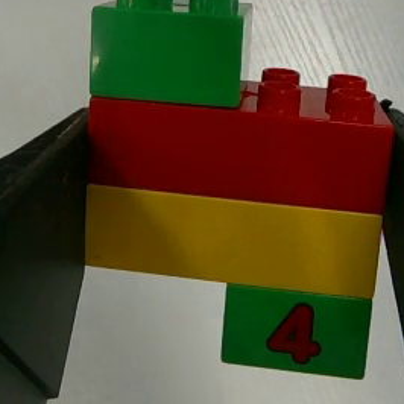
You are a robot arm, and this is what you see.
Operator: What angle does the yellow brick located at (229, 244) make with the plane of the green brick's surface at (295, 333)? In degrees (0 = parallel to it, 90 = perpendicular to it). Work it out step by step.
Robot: Ends: right (378, 266); left (82, 221)
Axis, left to right (right, down, forward): [0.98, 0.14, -0.11]
Other normal: [-0.15, 0.45, -0.88]
Result: 1 degree
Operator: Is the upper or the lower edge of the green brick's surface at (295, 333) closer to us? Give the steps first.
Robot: Normal (right, down, forward): [-0.15, 0.45, -0.88]
Result: Upper
